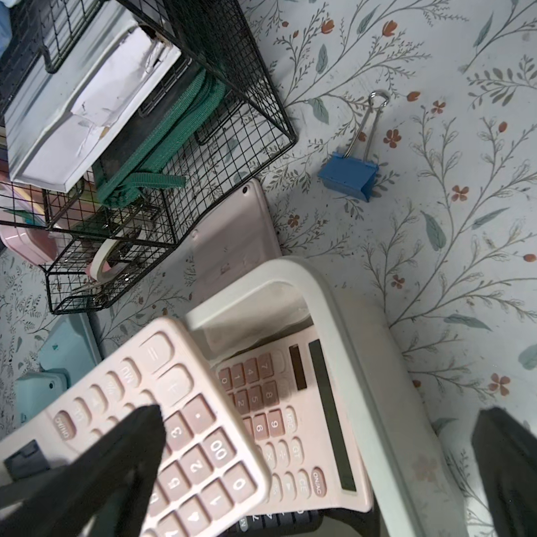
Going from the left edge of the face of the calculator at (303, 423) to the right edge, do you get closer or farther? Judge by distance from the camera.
Closer
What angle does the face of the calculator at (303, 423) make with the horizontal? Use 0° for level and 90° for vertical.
1°
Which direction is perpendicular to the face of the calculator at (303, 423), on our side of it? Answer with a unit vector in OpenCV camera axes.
x=-0.61, y=-0.06, z=-0.79
